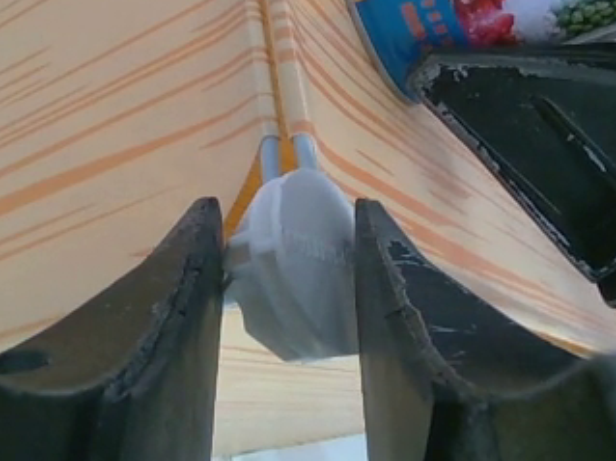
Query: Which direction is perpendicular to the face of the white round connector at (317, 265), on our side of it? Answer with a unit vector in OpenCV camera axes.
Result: x=0.75, y=-0.23, z=-0.62
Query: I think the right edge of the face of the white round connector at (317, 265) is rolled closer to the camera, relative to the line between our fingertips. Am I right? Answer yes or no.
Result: No.
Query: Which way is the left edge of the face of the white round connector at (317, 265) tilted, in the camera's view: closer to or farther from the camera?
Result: Closer to the camera.
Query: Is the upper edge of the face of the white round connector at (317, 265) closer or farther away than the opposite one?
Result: Farther away.
